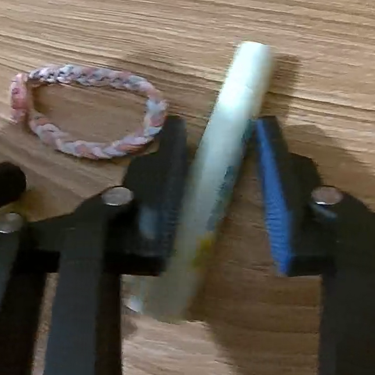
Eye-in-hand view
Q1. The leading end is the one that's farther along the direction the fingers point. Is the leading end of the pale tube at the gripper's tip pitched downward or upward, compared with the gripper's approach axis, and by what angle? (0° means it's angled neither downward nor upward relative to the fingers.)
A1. up by 39°

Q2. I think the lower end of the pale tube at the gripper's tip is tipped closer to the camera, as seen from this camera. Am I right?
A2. yes

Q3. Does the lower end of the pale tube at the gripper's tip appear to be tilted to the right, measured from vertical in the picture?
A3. no

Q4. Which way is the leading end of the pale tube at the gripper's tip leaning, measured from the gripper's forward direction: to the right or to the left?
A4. right

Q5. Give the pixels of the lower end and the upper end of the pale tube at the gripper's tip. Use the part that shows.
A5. (164, 321) and (255, 42)

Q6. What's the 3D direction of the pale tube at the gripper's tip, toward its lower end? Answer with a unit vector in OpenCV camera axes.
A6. [-0.32, 0.93, -0.19]

